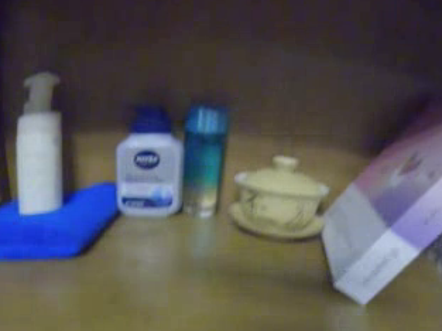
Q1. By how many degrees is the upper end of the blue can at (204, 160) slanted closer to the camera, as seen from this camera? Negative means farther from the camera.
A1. 14

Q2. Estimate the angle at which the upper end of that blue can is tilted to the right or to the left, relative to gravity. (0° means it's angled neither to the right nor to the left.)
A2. 0 deg

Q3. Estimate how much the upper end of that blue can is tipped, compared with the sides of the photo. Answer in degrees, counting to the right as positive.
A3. 4

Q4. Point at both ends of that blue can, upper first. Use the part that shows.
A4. (208, 105) and (200, 216)

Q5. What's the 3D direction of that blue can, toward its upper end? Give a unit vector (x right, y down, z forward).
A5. x=0.07, y=-0.96, z=-0.25

